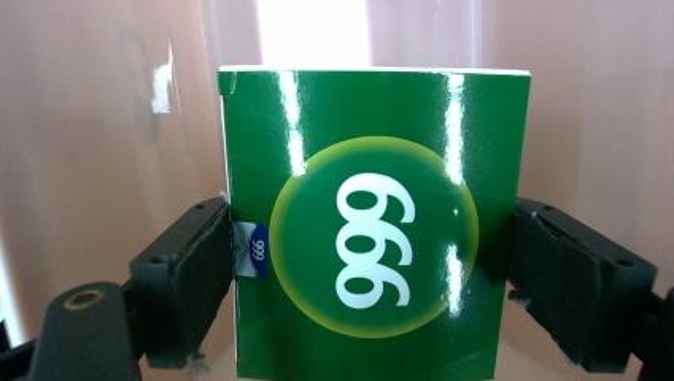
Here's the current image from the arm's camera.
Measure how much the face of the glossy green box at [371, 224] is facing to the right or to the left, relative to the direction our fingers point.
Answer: 3° left
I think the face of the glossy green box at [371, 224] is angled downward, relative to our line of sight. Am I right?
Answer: yes
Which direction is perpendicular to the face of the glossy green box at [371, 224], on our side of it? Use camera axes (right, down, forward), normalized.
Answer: x=-0.04, y=0.18, z=-0.98
